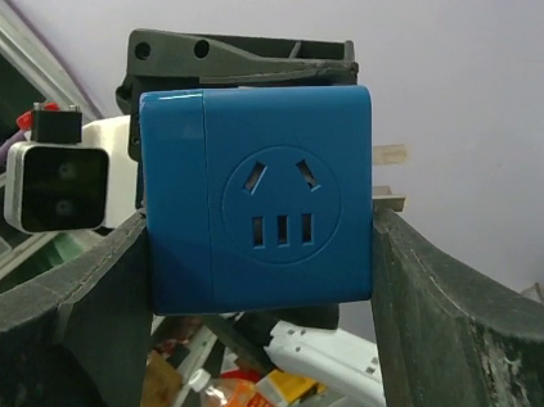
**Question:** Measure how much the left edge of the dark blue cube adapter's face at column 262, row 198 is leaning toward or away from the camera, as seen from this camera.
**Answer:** Toward by 3°

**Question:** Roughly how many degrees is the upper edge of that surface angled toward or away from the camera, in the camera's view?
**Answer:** Toward by 8°

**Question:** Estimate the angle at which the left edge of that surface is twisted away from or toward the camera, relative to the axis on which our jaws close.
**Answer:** Toward by 7°

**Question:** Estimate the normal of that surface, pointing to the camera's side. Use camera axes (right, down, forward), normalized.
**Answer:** x=0.07, y=0.15, z=-0.99

